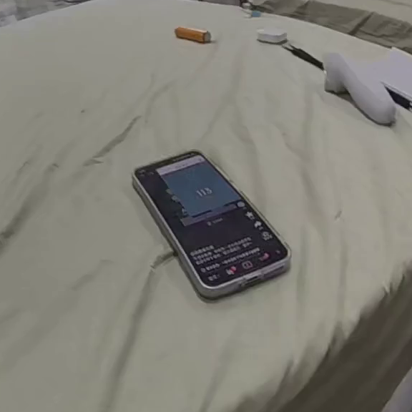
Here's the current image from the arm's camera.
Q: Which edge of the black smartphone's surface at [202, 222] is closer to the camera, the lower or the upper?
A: The lower edge.
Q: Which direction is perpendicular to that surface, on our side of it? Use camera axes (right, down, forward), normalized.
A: [0.03, -0.79, -0.61]
